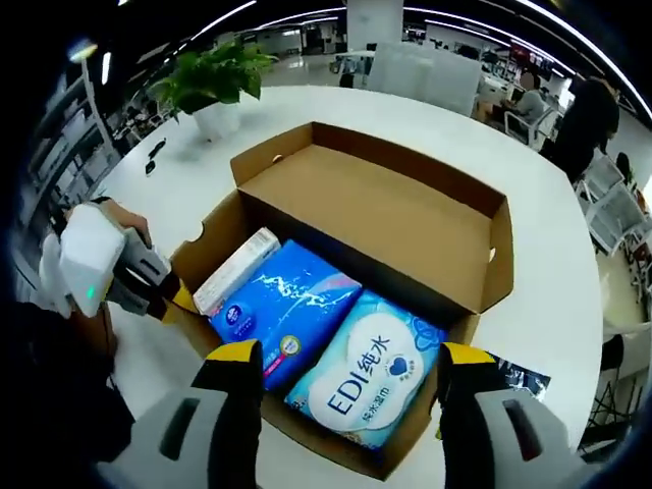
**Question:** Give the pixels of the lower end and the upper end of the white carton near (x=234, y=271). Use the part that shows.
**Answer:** (x=199, y=311) and (x=273, y=234)

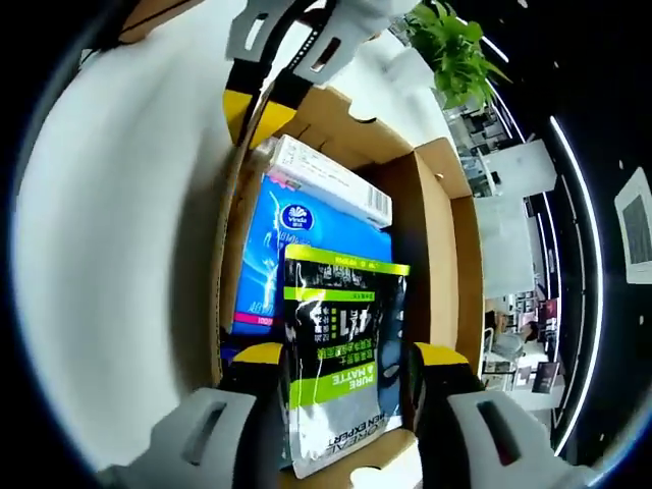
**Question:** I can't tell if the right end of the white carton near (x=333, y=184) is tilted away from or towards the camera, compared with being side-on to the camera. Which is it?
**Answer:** away

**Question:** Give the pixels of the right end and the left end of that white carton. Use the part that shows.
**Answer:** (x=394, y=219) and (x=271, y=153)

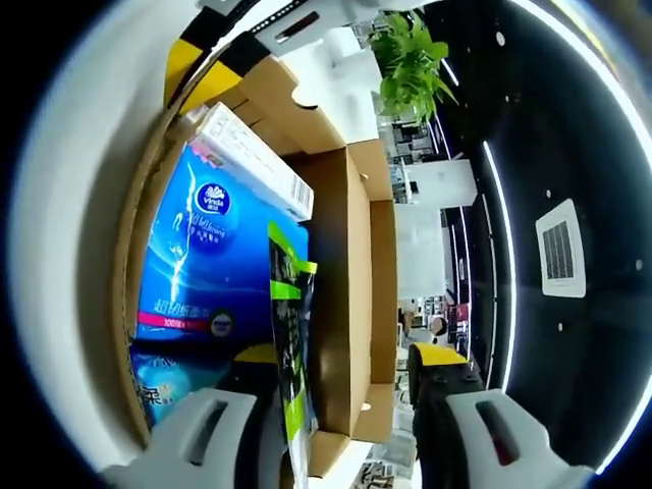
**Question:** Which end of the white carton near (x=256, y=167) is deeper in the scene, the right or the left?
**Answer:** right

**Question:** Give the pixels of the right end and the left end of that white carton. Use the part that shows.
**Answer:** (x=313, y=214) and (x=200, y=121)

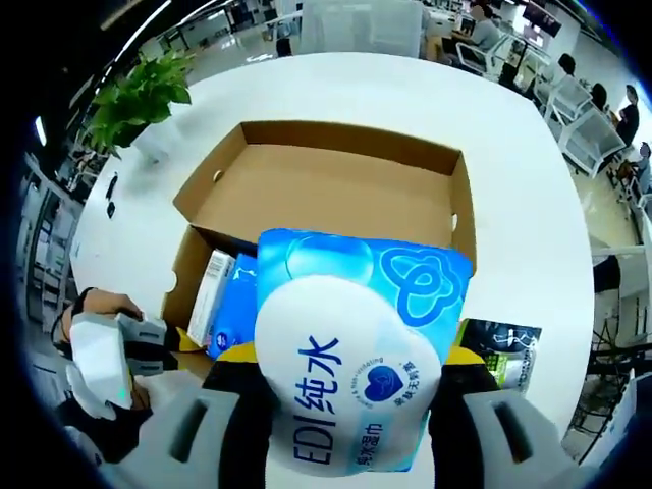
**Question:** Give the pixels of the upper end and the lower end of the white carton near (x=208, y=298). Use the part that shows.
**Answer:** (x=225, y=253) and (x=194, y=343)

